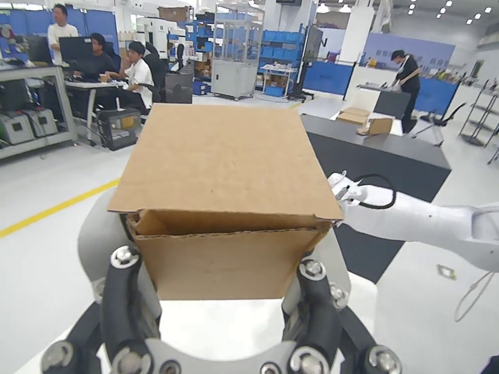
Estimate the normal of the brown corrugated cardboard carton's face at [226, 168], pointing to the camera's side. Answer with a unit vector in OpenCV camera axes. [0.15, -0.71, -0.69]
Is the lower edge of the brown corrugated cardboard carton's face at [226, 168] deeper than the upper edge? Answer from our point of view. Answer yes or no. no
